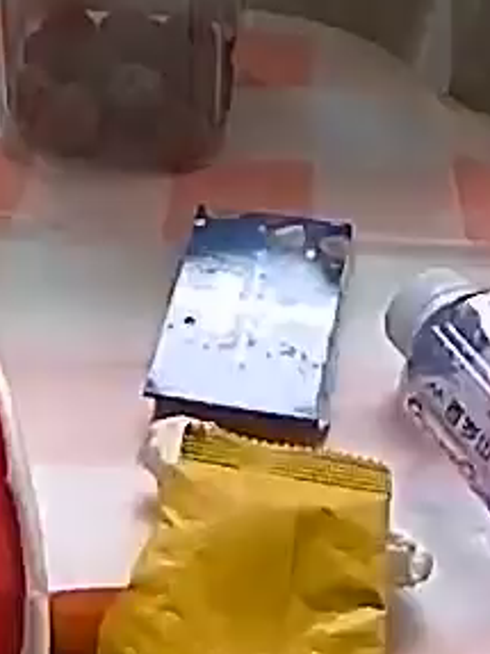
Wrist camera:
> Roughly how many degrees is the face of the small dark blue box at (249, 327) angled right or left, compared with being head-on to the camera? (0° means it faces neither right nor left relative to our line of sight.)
Right by 3 degrees
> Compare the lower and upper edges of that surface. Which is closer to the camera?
The lower edge
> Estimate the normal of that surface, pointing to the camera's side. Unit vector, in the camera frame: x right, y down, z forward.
[0.04, -0.68, -0.73]
